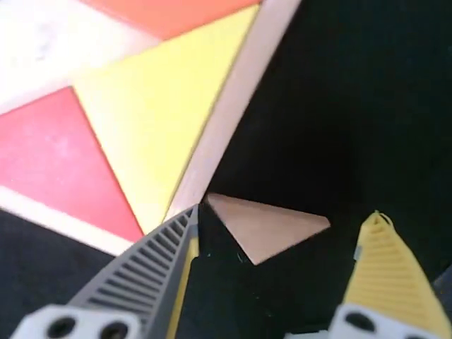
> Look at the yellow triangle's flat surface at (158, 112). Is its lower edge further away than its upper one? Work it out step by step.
Normal (right, down, forward): [-0.05, 0.31, -0.95]
Result: Yes
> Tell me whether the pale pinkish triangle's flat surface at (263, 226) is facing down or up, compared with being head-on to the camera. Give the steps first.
Normal (right, down, forward): [-0.05, 0.32, -0.95]
Result: Down
